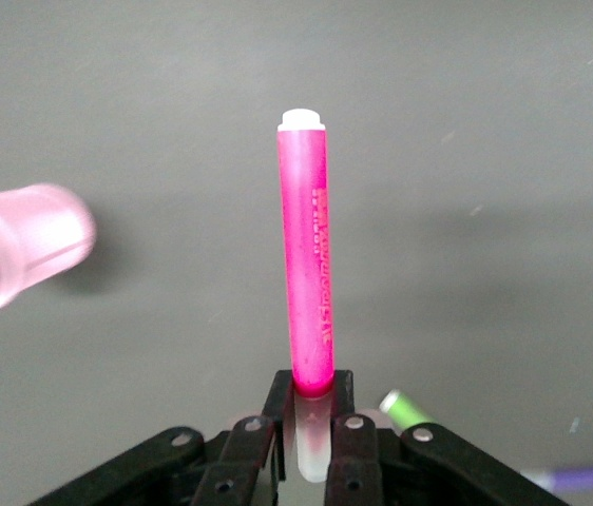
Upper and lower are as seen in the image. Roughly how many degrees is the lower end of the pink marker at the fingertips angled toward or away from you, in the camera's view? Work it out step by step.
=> Ends: lower <314, 397>; upper <299, 109>
Axis, upper to lower (right, down, forward): (0.06, 0.98, 0.18)
Result: 12 degrees away from me
